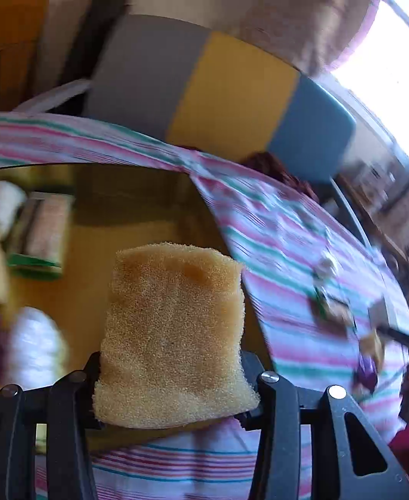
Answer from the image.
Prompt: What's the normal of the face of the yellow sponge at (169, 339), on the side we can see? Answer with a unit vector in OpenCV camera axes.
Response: [0.20, -0.60, -0.77]

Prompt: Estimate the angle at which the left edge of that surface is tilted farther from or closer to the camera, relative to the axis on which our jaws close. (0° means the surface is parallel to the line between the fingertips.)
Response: 5 deg closer to the camera

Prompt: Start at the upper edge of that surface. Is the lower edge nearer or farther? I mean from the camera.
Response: nearer

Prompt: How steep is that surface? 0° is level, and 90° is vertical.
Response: 14 deg

